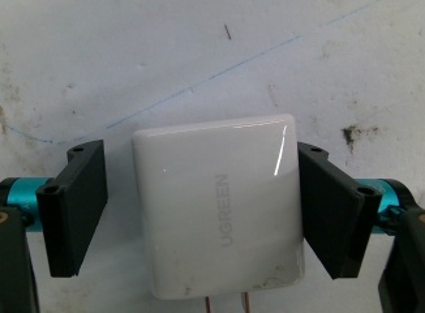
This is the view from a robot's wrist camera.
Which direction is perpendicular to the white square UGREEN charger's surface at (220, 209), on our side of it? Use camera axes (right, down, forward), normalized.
[0.16, 0.06, -0.98]
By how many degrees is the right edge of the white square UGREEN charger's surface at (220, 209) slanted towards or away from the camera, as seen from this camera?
Away by 11 degrees.
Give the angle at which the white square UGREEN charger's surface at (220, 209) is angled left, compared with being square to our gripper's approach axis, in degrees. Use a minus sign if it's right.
-1
